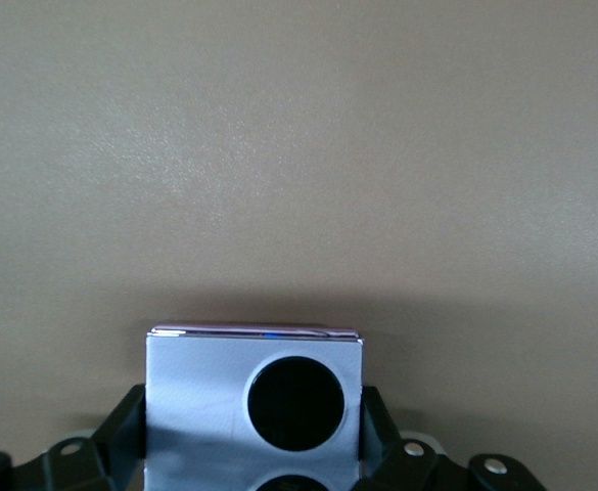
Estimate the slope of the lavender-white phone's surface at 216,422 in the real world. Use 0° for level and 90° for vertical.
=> 8 deg
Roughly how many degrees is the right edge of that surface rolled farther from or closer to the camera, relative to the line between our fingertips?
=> closer to the camera by 3 deg
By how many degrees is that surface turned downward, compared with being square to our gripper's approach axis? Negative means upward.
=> -3
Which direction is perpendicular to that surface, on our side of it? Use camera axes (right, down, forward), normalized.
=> [-0.01, 0.03, -1.00]
